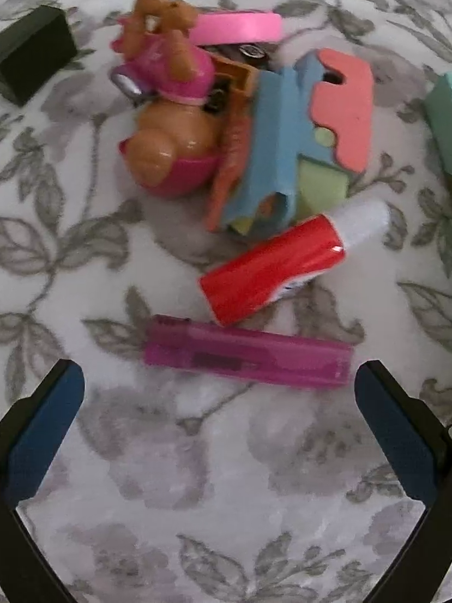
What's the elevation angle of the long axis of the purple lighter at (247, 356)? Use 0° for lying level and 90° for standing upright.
0°.
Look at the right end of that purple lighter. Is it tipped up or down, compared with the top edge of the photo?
Down.
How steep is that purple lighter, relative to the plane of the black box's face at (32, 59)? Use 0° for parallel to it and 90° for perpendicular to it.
64°.
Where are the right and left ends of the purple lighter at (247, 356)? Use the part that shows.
(351, 370) and (145, 336)
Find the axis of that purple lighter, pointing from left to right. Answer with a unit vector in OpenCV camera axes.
x=0.98, y=0.18, z=0.02
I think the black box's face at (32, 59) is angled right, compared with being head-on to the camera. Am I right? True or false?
True.
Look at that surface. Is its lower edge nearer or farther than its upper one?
Farther.
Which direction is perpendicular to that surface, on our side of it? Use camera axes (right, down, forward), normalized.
x=0.81, y=0.59, z=-0.07
